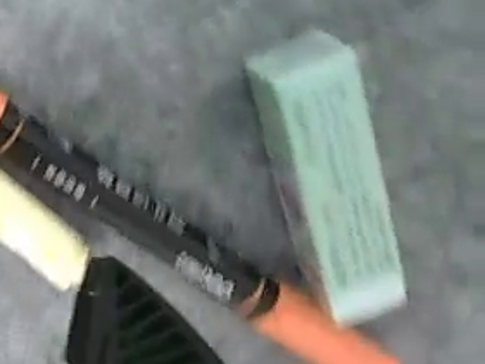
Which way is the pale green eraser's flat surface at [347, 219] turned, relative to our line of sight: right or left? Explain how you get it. Normal (right, down, forward): (0.55, 0.31, -0.77)
Result: Right
